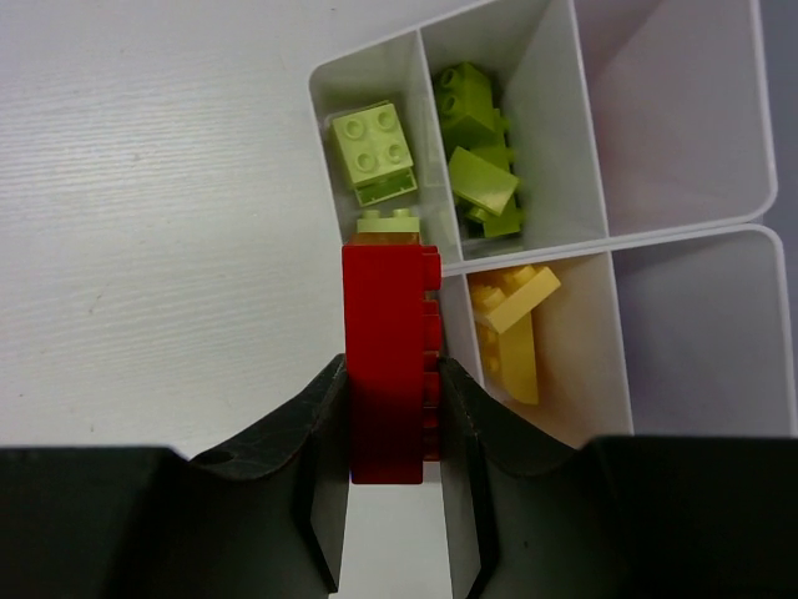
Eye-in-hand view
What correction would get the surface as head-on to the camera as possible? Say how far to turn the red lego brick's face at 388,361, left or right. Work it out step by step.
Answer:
Normal (right, down, forward): (-0.02, 0.17, -0.99)
Result: turn it right by 2 deg
